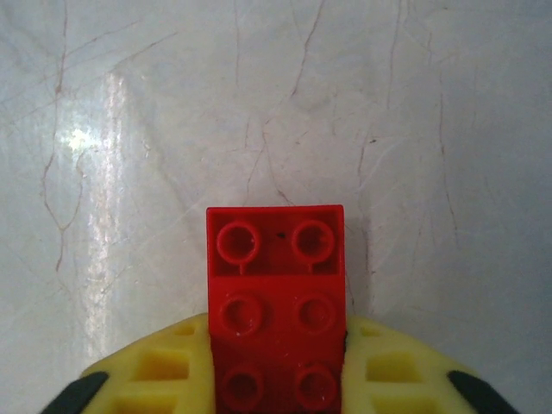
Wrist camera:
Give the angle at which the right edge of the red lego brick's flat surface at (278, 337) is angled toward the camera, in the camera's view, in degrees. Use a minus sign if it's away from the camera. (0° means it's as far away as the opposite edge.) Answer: -1
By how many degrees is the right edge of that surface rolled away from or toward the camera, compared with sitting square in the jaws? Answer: 0°.
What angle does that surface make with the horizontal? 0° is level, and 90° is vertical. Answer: 1°.
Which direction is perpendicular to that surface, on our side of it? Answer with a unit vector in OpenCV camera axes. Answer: x=0.00, y=-0.01, z=-1.00
